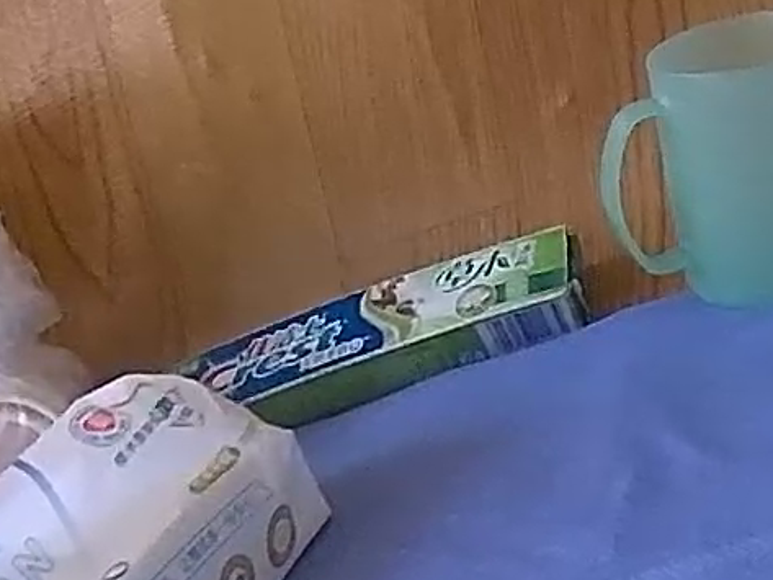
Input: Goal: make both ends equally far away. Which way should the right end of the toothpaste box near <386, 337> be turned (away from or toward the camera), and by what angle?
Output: turn it 19 degrees away from the camera
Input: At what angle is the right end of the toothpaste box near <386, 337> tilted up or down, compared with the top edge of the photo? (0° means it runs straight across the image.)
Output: 19 degrees up
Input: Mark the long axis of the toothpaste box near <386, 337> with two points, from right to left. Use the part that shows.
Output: <583, 276> and <196, 410>
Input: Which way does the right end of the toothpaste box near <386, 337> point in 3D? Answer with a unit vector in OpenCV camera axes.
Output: (0.92, -0.26, -0.31)
